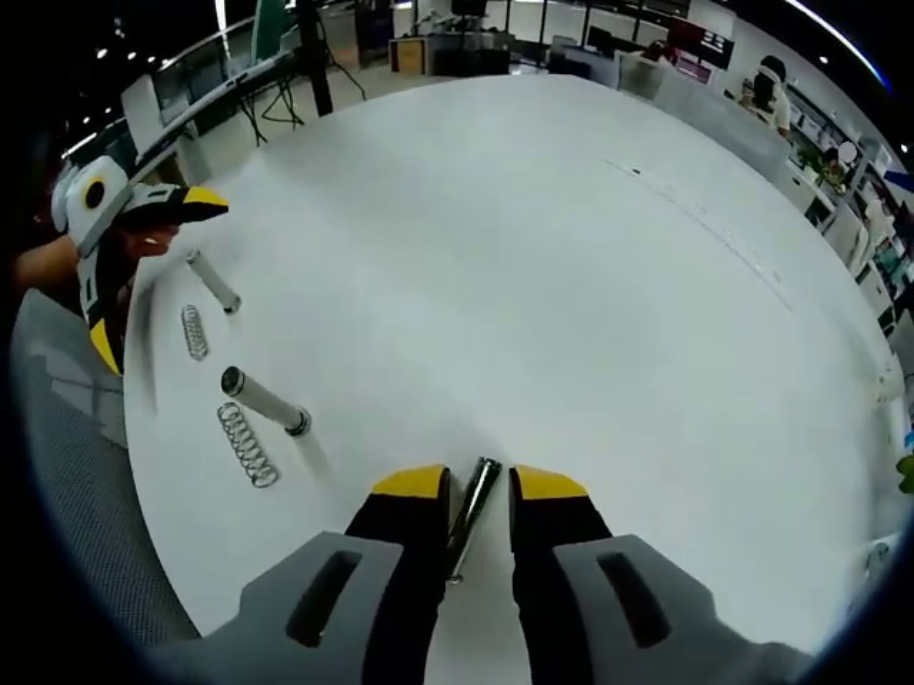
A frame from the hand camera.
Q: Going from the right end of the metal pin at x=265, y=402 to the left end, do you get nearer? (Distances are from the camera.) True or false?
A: true
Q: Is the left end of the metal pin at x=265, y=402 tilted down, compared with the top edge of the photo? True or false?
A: false
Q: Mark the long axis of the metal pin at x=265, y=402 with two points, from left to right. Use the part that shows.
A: x=222, y=375 and x=309, y=427
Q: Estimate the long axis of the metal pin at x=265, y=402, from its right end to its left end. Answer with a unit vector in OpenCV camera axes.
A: (-0.03, -0.47, -0.88)
